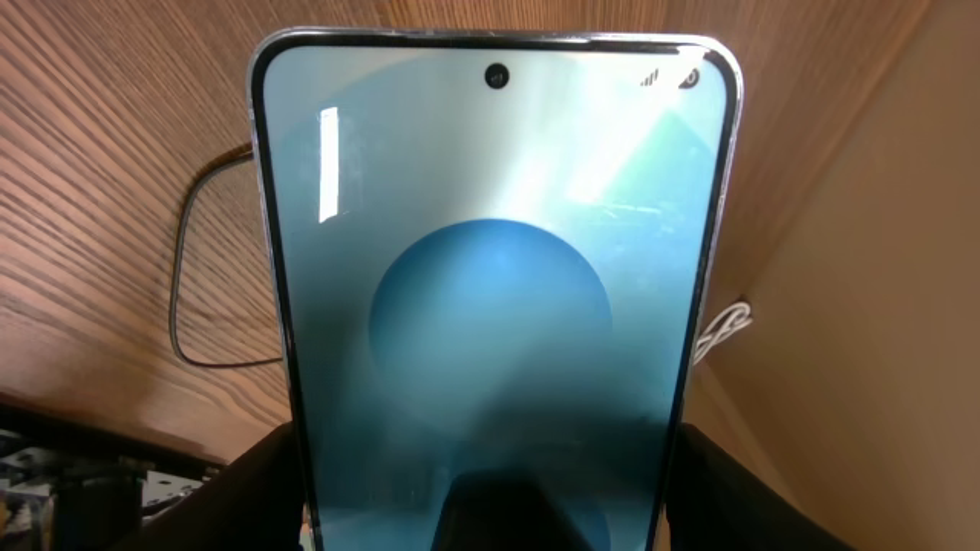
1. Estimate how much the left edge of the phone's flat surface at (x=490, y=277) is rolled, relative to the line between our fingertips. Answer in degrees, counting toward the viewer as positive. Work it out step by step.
Normal (right, down, forward): x=0.03, y=0.33, z=-0.94
Line between the fingertips: x=1.00, y=0.01, z=0.00
Result: 2
